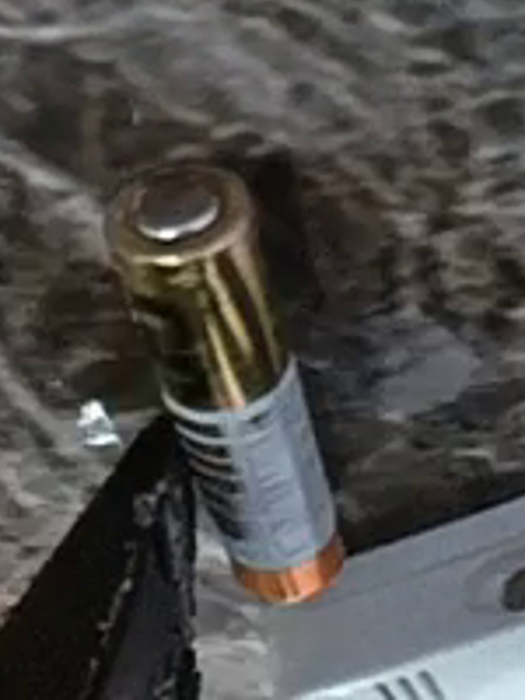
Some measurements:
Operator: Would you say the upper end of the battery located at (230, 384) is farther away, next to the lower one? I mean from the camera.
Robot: No
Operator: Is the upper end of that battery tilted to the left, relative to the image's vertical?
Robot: Yes
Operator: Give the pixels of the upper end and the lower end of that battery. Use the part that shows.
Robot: (165, 166) and (301, 601)
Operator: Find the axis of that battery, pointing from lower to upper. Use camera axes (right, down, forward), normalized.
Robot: x=-0.18, y=-0.68, z=-0.71
